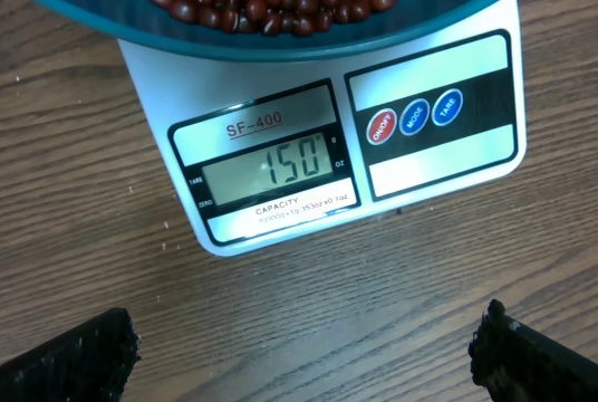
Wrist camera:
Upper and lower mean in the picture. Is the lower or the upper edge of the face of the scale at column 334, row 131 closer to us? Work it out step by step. Normal (right, down, forward): x=0.05, y=0.33, z=-0.94
Result: Upper
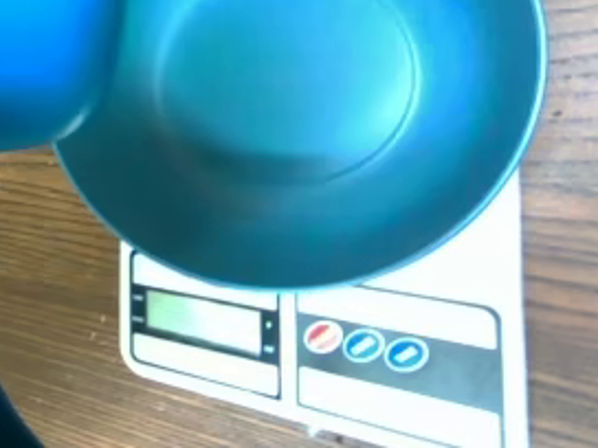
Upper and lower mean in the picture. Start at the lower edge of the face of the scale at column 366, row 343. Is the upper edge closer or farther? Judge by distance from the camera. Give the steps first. Normal (right, down, forward): x=-0.20, y=0.13, z=-0.97
Result: Closer
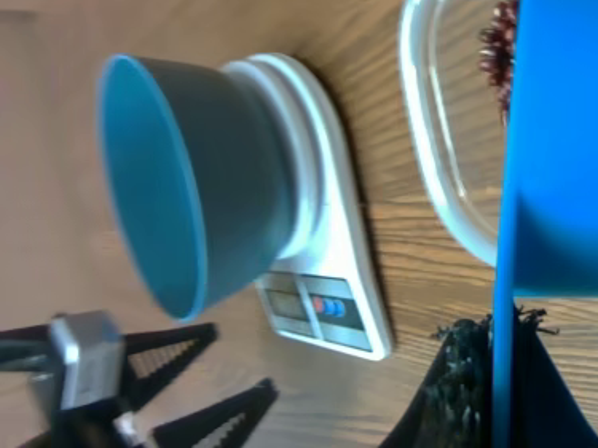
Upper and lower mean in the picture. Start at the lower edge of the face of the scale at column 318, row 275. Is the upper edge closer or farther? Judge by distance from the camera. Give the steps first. Normal (right, down, forward): x=-0.83, y=0.33, z=-0.45
Result: Closer
